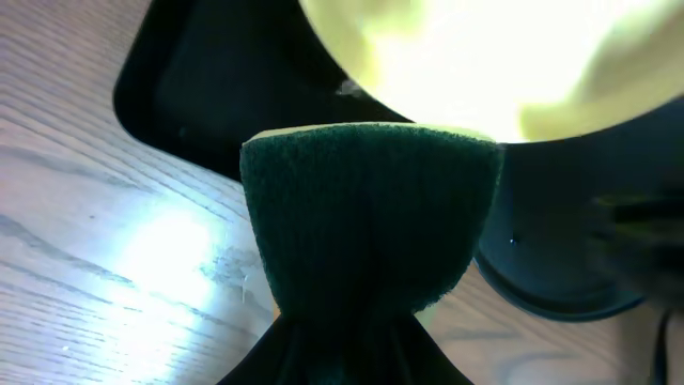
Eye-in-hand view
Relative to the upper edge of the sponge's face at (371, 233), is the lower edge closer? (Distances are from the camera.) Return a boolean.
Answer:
False
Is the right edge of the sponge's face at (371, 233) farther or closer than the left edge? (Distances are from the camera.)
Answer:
Farther.
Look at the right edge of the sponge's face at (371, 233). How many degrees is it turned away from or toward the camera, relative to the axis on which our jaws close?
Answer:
5 degrees away from the camera.
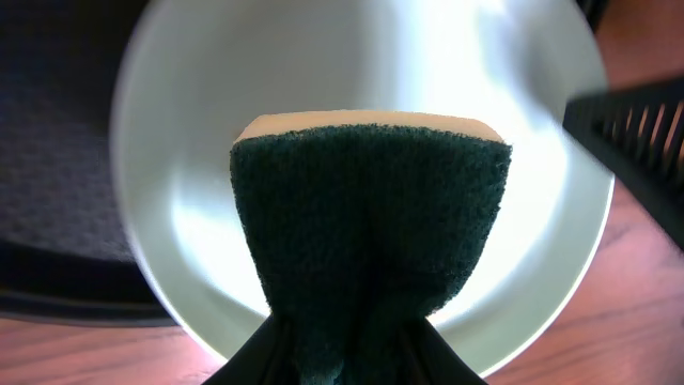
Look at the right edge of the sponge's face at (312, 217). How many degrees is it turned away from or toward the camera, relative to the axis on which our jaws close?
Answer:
0 degrees.
